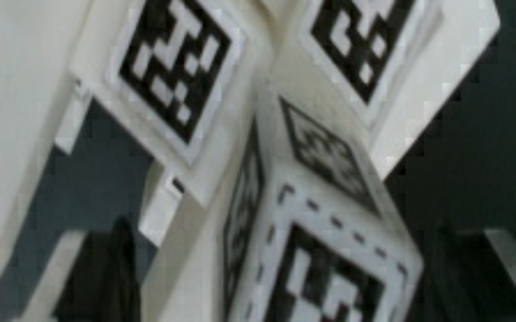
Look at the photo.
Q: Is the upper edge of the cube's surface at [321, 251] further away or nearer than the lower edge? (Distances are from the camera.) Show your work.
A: Normal (right, down, forward): [0.07, 0.42, -0.90]
Result: nearer
